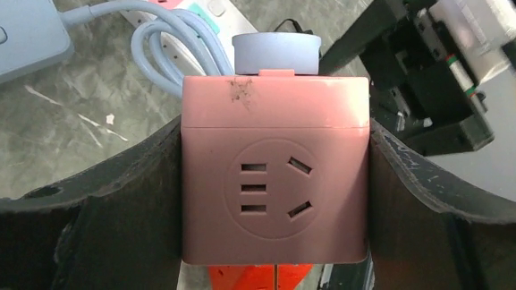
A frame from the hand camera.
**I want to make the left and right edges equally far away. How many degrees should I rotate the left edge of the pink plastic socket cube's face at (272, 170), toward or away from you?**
turn it toward me by 1 deg

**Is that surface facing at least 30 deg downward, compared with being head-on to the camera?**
no

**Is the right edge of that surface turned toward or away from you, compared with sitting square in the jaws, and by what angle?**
away by 3 deg

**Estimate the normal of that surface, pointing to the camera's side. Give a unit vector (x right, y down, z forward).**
x=-0.06, y=0.17, z=-0.98

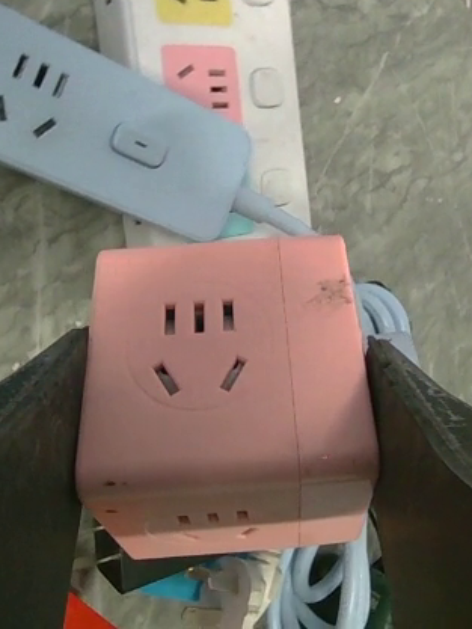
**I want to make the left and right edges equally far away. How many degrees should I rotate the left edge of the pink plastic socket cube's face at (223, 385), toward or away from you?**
turn it toward me by 4 deg

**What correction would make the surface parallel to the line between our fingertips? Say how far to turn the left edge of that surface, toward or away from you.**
0 deg

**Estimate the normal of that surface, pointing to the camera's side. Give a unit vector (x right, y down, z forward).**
x=-0.04, y=-0.39, z=-0.92

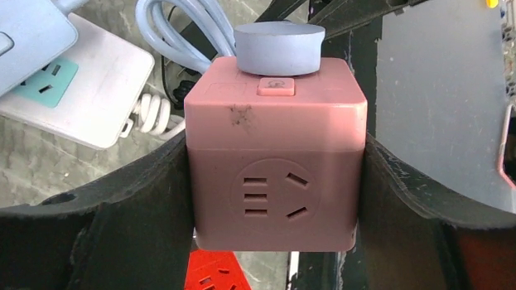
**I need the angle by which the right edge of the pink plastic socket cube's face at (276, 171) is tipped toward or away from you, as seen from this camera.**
toward by 2 deg

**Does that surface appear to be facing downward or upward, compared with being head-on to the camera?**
down

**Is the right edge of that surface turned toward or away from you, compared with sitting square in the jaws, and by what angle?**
away by 2 deg

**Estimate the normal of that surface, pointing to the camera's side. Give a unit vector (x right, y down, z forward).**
x=-0.07, y=0.44, z=-0.90

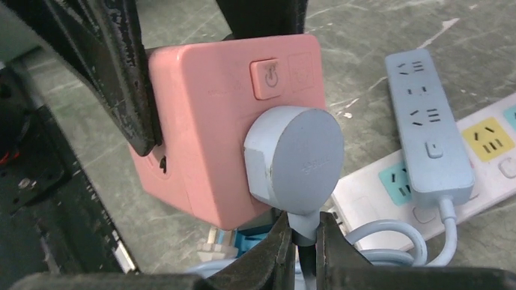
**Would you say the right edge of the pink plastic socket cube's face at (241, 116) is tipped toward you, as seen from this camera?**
no

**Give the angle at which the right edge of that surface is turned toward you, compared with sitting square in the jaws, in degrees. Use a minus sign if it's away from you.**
-46

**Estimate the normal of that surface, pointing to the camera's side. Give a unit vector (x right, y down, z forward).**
x=0.56, y=0.08, z=-0.82

